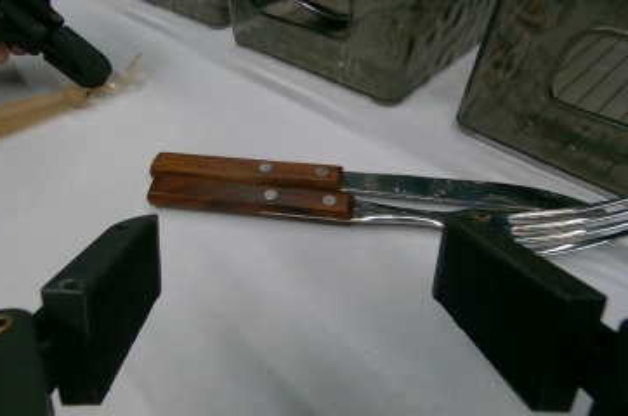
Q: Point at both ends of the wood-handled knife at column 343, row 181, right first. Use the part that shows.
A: column 583, row 204 and column 151, row 162
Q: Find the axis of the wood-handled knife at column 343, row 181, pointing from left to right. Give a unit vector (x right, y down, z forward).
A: (0.99, 0.11, -0.03)
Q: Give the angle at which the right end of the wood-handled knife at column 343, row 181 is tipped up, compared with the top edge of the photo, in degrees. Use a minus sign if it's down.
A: -6
